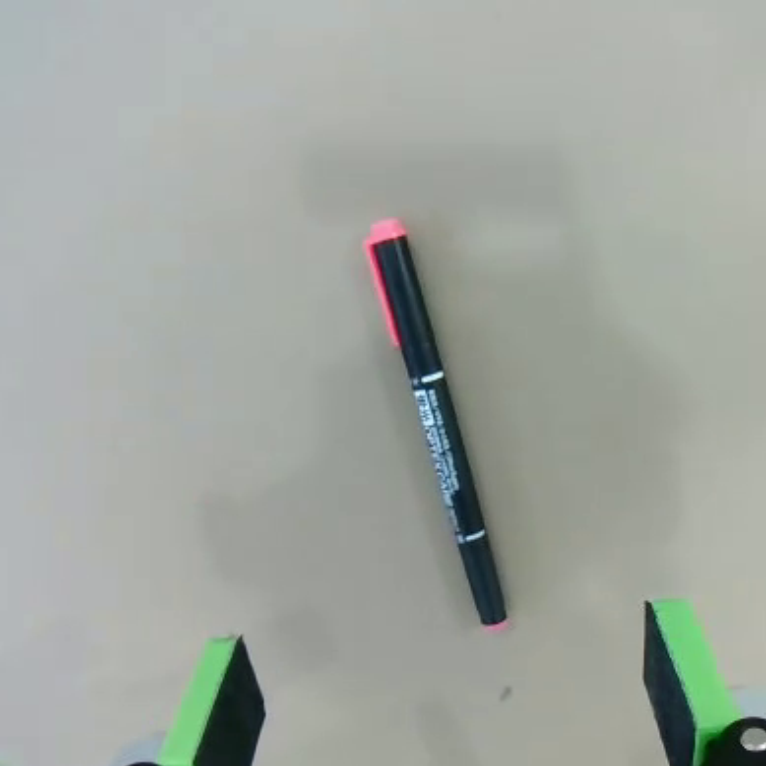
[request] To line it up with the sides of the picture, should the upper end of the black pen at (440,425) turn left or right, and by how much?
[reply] Turn it right by 16°
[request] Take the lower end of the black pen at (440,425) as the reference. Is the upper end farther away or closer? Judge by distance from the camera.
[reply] Closer
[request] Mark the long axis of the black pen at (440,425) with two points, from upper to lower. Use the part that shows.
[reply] (380,221) and (498,629)
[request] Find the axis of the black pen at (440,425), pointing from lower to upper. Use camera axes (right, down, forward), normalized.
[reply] x=-0.29, y=-0.95, z=-0.10
